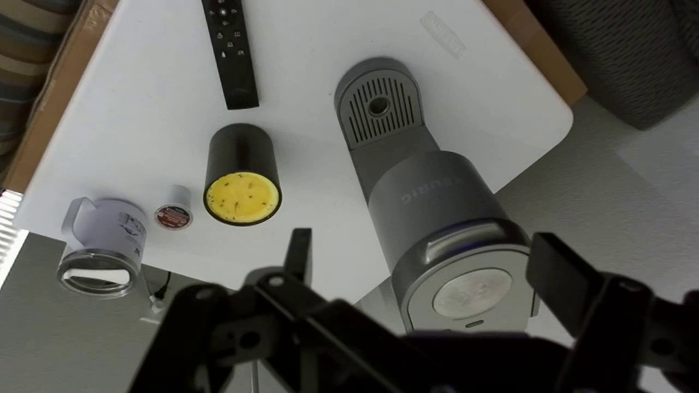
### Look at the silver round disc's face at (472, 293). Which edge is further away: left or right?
Right

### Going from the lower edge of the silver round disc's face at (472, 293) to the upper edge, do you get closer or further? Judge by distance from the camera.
Closer

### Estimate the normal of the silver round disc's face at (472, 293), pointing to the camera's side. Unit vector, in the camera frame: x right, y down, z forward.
(0.17, 0.65, -0.74)

